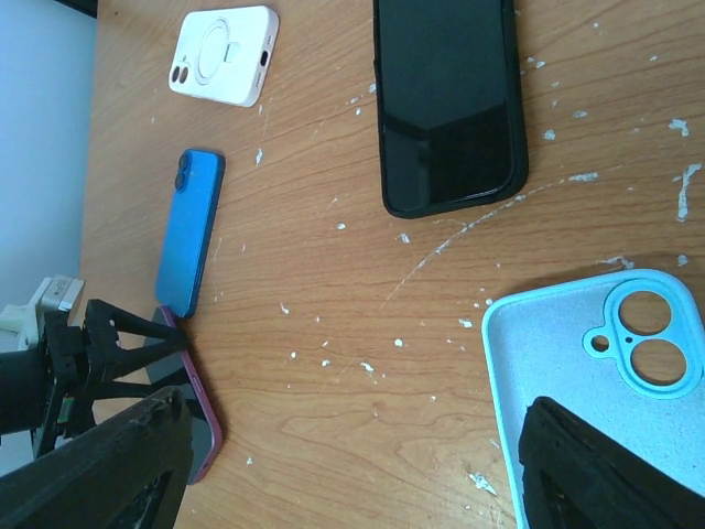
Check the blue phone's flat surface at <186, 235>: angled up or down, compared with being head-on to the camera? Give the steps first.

Normal (right, down, forward): x=-0.65, y=-0.07, z=-0.75
Result: Up.

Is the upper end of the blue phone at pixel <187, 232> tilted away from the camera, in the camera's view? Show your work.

Ends: upper <205, 150>; lower <169, 315>
Axis, lower to upper (right, down, forward): x=0.26, y=-0.95, z=-0.14
Result: No.

